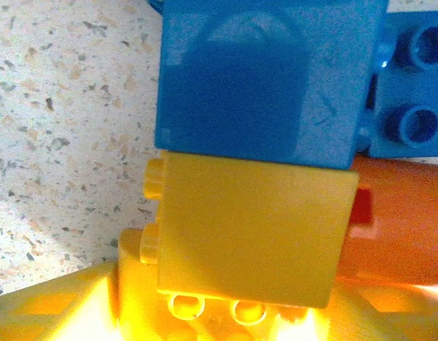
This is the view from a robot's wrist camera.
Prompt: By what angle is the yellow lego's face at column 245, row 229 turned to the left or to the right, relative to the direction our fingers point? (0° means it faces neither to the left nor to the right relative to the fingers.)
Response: To the left by 1 degree.

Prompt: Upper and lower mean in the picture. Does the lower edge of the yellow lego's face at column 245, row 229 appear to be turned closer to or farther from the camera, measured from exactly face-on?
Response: Farther from the camera.

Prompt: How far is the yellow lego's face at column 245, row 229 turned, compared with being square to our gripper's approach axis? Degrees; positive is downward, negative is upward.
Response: -13

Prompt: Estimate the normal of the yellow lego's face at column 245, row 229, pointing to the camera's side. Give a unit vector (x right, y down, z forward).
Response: x=0.00, y=0.22, z=-0.97

